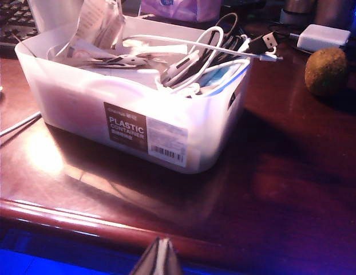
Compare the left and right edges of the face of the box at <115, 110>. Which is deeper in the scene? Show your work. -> Normal (right, down, forward): (-0.45, 0.57, -0.69)
Result: Left
